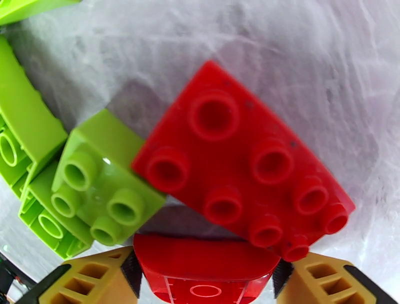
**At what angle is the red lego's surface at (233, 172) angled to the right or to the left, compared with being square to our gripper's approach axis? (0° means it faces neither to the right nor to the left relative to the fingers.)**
1 degree to the left

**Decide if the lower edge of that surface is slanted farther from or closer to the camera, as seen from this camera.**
Farther from the camera

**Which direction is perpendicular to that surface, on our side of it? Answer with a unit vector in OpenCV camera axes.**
(-0.05, 0.42, -0.91)

